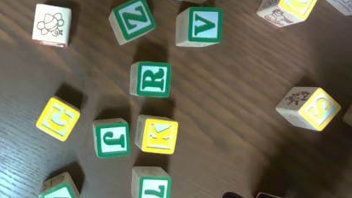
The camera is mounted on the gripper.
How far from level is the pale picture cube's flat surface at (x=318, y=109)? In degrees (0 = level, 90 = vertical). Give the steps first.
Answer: Normal (right, down, forward): [0.37, 0.06, -0.93]
Up: [0.35, 0.05, -0.94]
Result: 1°
